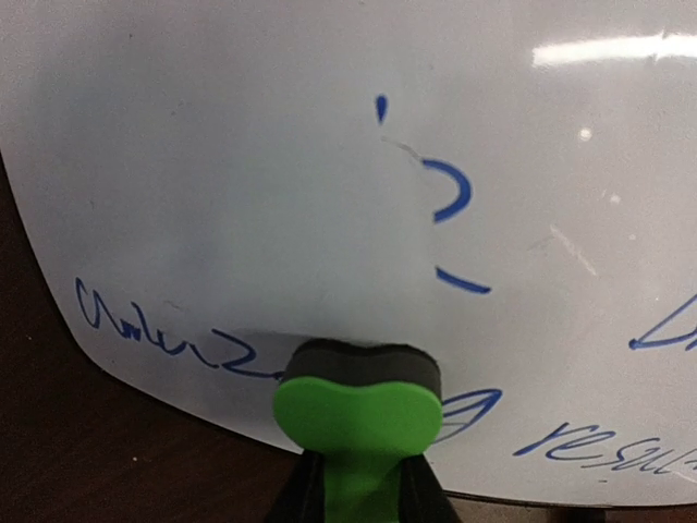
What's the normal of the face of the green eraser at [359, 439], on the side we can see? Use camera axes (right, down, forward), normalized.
(-0.13, 0.30, -0.95)
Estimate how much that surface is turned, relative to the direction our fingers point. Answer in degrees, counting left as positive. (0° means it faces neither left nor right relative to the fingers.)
5
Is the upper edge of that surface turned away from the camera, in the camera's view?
no
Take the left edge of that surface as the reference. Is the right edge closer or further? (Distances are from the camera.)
closer
